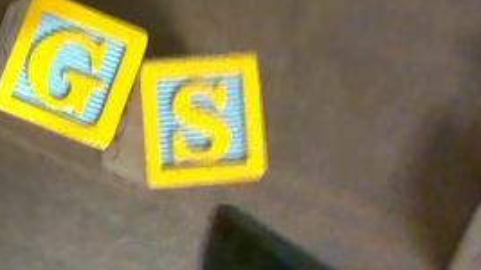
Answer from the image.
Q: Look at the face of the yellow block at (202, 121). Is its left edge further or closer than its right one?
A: Closer
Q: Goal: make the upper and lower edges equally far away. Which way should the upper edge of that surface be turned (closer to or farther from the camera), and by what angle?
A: Turn it farther from the camera by 5 degrees
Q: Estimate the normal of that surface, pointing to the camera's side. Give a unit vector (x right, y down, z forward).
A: [0.52, 0.09, -0.85]
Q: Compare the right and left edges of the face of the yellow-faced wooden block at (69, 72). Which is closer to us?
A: The left edge
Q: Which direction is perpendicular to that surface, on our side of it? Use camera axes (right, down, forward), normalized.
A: [0.51, 0.08, -0.86]
